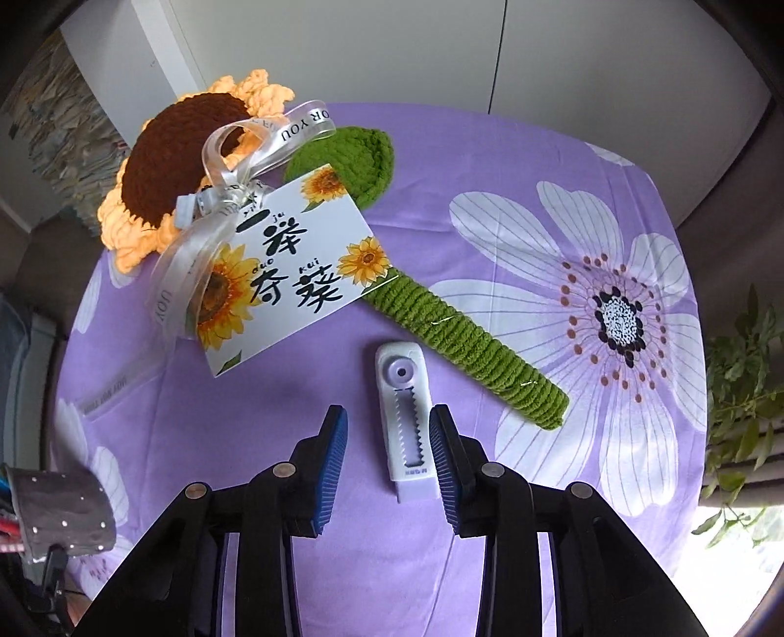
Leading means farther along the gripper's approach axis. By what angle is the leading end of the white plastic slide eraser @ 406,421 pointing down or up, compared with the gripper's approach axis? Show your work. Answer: Ends: upper 396,341; lower 415,501
Axis, lower to upper (right, down, forward): (-0.11, -0.94, 0.32)
Fingers: (-0.01, -0.20, 0.98)
Result: 59 degrees up
